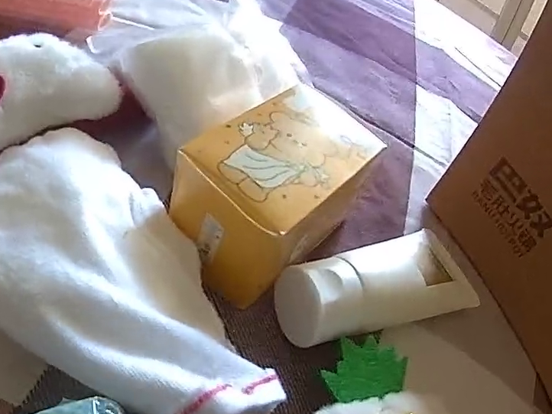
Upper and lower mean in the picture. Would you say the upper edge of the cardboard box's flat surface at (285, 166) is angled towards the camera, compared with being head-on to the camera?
No.
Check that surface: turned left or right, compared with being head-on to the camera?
Right.
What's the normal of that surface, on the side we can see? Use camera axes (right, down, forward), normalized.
[0.32, -0.62, -0.72]
